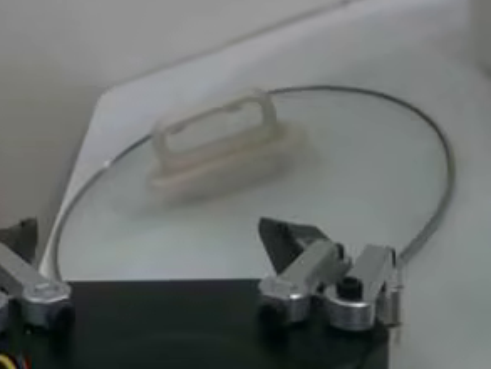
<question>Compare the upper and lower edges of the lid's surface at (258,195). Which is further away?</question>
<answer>upper</answer>
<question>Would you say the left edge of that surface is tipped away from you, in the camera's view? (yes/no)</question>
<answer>yes</answer>
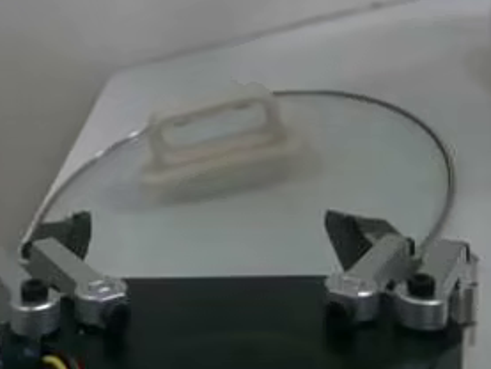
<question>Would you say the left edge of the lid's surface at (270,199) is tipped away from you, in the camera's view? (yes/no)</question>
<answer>yes</answer>
